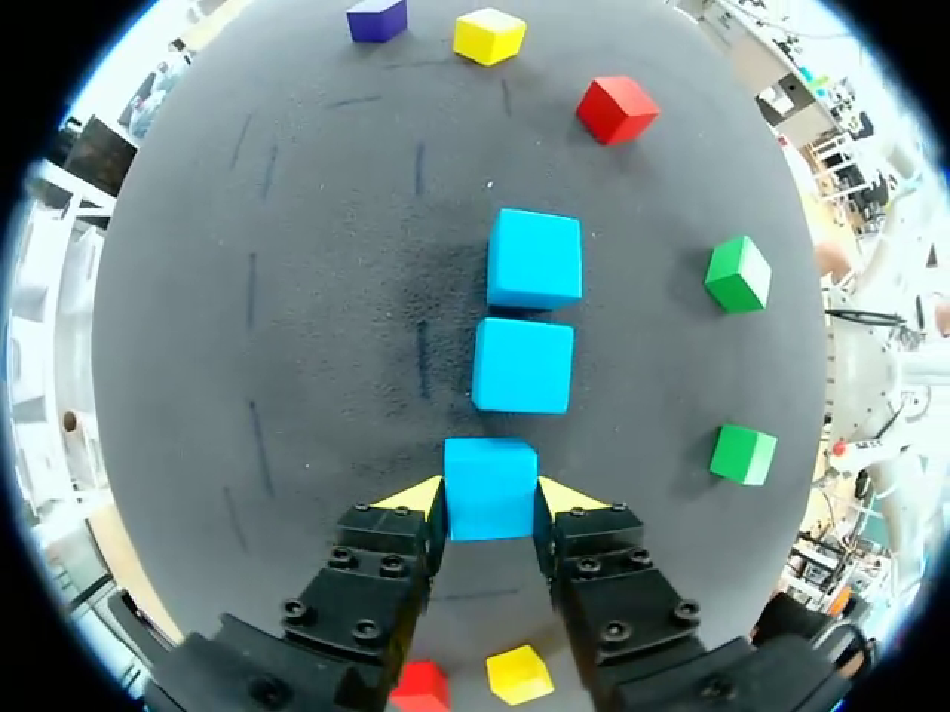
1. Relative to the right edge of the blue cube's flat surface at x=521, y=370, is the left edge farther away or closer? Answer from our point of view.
closer
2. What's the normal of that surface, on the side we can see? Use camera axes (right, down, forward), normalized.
x=0.09, y=-0.01, z=-1.00
